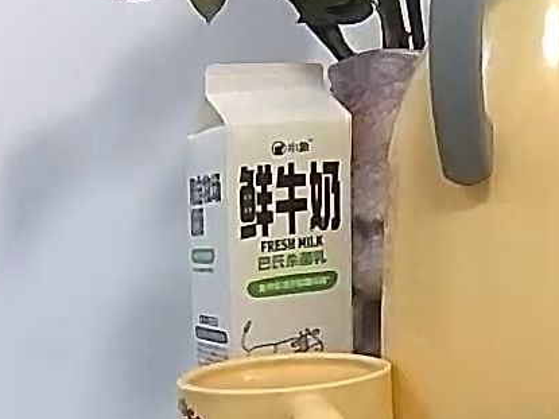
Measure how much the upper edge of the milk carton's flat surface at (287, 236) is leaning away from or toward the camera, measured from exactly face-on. 1 degree away
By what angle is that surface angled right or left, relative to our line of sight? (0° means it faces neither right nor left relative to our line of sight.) 21 degrees right
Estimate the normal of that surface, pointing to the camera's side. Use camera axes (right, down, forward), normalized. [0.35, -0.04, -0.94]
